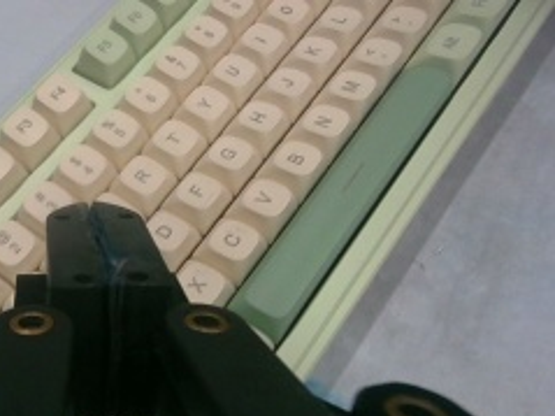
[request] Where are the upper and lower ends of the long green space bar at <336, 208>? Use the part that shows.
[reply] <443, 62> and <250, 326>
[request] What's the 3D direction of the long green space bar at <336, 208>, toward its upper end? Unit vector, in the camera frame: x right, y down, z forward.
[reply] x=0.48, y=-0.68, z=0.56
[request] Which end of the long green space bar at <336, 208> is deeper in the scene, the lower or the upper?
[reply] The upper end.
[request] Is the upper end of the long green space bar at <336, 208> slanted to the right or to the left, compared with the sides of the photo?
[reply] To the right.
